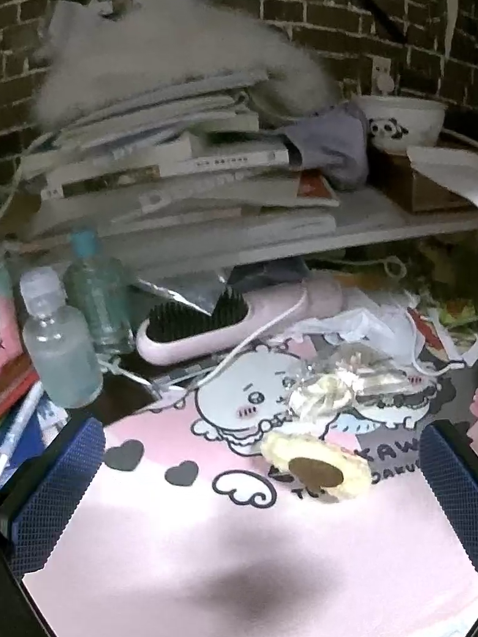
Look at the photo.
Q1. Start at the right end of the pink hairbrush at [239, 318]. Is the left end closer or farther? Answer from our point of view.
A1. Closer

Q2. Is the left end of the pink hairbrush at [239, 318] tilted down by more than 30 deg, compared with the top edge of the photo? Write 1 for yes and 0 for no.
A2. 0

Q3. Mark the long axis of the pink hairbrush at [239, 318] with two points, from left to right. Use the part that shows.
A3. [136, 348] and [341, 288]

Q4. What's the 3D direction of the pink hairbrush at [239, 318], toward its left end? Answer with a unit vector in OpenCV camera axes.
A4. x=-0.90, y=0.26, z=-0.35

